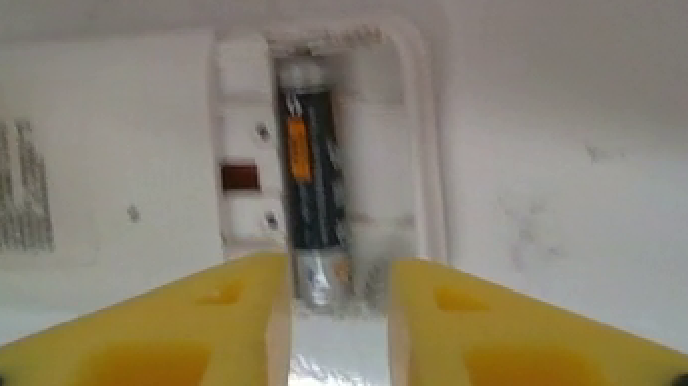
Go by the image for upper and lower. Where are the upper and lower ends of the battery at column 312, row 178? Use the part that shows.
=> column 301, row 55 and column 325, row 309
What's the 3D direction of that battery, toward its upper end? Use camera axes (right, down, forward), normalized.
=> (-0.09, -0.97, -0.24)
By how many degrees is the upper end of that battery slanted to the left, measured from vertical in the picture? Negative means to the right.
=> 5
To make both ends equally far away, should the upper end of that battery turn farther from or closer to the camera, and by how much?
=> Turn it 13° farther from the camera.
